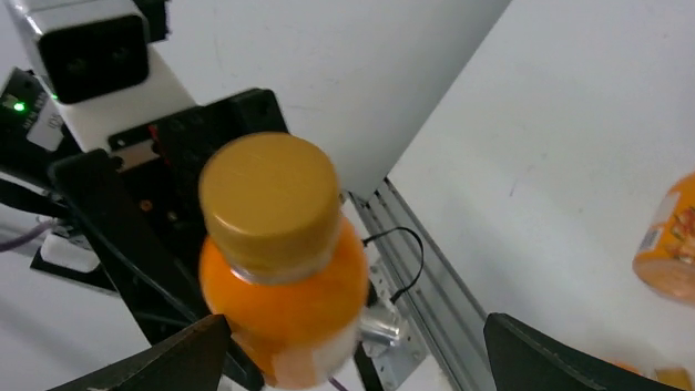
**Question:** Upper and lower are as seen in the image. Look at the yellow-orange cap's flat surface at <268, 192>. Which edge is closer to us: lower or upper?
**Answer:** The lower edge

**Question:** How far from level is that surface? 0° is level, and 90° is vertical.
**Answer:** 50 degrees

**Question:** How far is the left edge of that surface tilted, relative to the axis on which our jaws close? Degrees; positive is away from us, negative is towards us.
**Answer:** 2

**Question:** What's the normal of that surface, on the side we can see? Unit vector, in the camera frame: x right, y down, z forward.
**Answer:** (-0.05, -0.62, -0.78)

